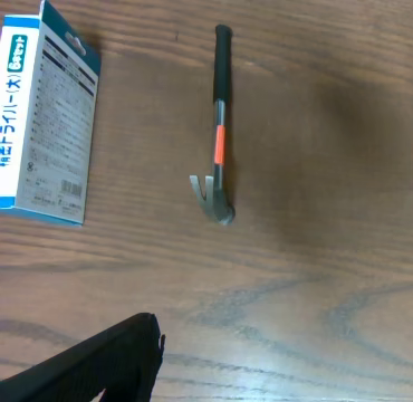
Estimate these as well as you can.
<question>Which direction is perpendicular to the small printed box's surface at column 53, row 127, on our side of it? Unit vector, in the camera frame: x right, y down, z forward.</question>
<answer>(0.97, 0.00, -0.24)</answer>
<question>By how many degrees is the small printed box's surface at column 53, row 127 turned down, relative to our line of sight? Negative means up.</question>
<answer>-4</answer>
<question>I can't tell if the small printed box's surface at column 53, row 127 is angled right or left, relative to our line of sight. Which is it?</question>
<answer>right</answer>
